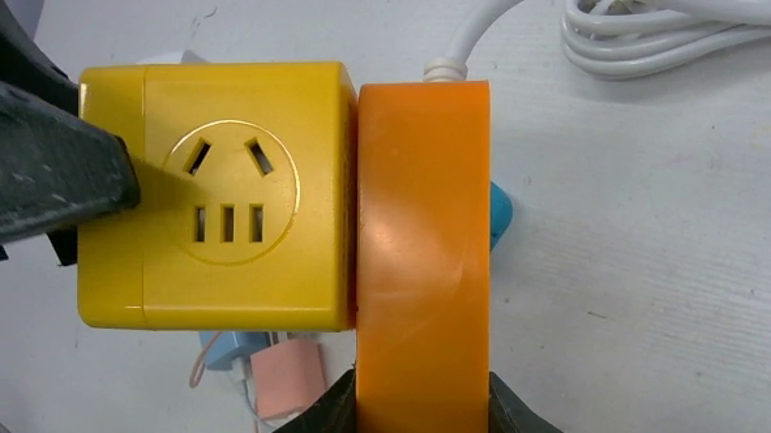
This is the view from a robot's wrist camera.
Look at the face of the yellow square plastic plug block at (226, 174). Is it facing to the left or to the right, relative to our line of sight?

to the left

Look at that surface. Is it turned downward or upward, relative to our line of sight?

upward

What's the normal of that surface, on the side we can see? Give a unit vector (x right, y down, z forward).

x=-0.09, y=-0.18, z=-0.98

